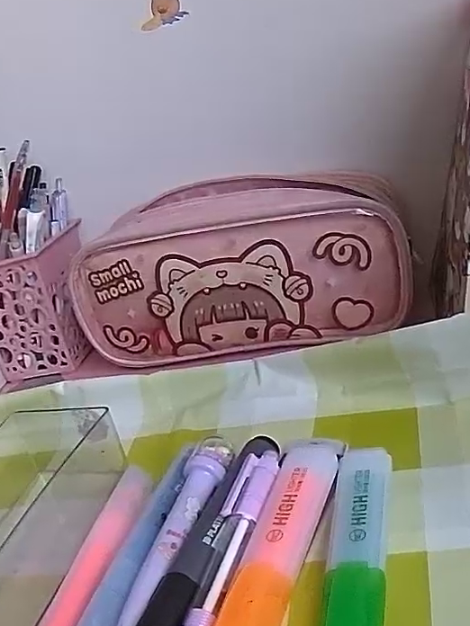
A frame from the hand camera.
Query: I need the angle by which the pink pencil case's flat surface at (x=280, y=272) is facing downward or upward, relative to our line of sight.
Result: 18 degrees down.
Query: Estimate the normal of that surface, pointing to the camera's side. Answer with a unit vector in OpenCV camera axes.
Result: (-0.13, 0.37, -0.92)
